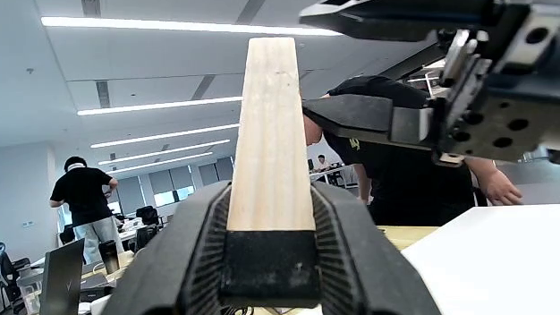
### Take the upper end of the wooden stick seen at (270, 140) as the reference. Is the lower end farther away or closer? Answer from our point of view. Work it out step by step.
Ends: lower (269, 230); upper (270, 38)
Axis, upper to lower (right, down, forward): x=0.02, y=0.77, z=-0.64
Result: closer

